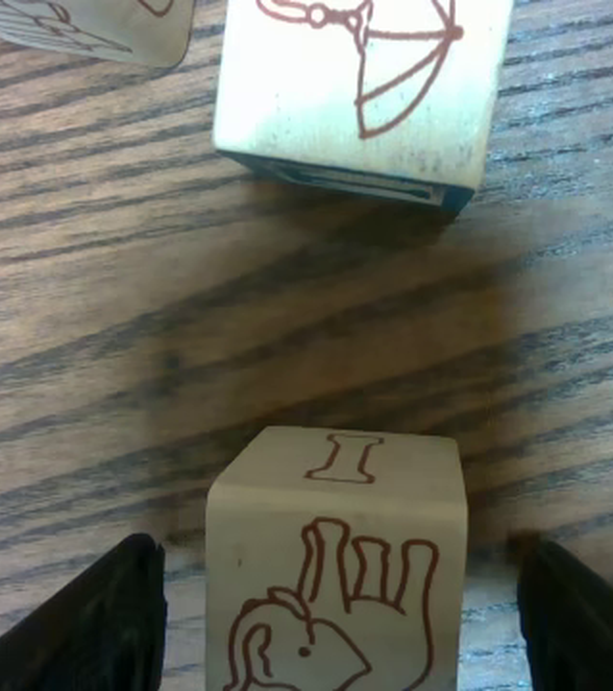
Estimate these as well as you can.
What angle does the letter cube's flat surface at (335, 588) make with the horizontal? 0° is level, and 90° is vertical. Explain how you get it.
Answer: Normal (right, down, forward): [-0.18, 0.05, -0.98]
Up: [-0.19, 0.14, -0.97]
Result: 5°
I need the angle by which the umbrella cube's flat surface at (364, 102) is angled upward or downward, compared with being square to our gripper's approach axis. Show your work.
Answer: Normal (right, down, forward): [-0.18, 0.14, -0.97]
Fingers: [0.08, -0.42, 0.90]
Result: up by 17°
